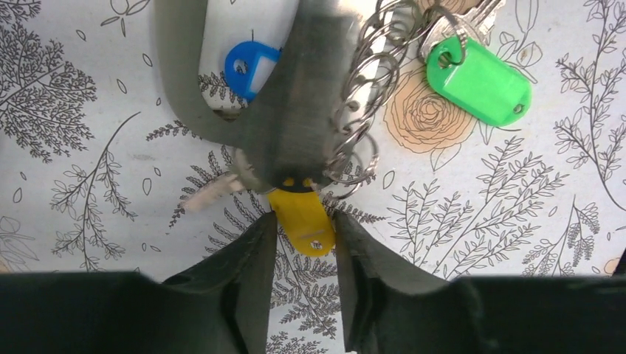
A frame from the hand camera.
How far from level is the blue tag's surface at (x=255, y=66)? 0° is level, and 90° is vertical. 1°.
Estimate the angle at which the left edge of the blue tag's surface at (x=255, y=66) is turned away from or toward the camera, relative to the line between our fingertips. 0°.
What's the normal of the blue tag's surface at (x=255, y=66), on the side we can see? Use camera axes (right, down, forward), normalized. [0.00, 0.37, -0.93]
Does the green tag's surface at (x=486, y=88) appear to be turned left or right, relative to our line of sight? Right.
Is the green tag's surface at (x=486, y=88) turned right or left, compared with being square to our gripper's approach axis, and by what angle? 7° right.
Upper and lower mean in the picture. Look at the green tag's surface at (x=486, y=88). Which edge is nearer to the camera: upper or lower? Upper.
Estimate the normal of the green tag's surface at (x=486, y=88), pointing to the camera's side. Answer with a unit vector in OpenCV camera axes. [0.10, 0.43, -0.90]
